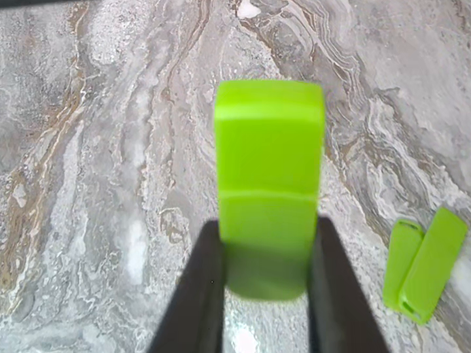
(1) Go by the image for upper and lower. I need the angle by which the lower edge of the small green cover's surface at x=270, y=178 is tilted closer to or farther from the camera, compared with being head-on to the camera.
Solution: Farther by 50 degrees.
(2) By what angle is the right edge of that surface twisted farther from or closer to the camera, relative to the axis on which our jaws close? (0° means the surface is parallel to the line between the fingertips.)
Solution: Closer by 4 degrees.
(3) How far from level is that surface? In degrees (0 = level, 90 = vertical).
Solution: 65 degrees.
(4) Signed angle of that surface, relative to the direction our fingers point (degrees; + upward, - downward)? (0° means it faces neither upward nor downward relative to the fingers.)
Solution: -2
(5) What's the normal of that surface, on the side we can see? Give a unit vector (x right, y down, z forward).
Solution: x=-0.12, y=0.76, z=-0.64
